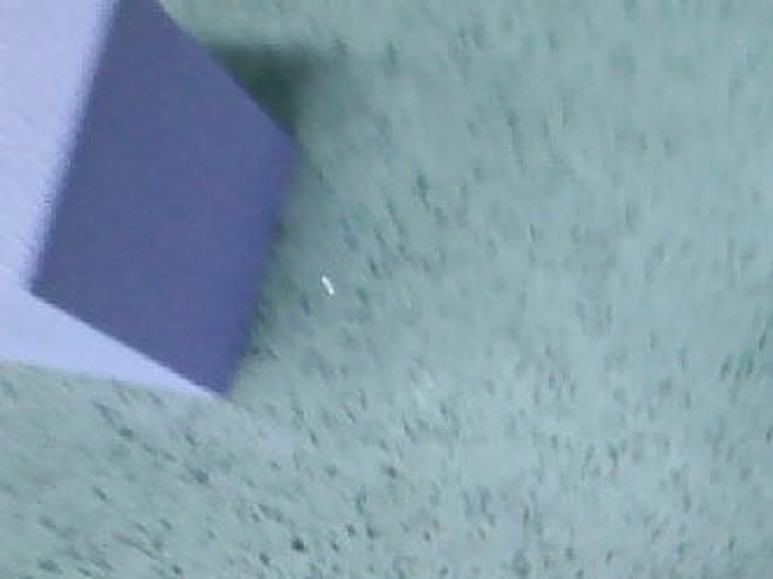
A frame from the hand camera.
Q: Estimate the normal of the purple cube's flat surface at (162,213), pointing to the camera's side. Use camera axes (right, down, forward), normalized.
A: (0.88, 0.14, -0.46)
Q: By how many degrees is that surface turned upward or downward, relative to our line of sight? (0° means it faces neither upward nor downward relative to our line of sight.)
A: 10° downward
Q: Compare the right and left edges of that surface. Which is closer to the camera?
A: the left edge
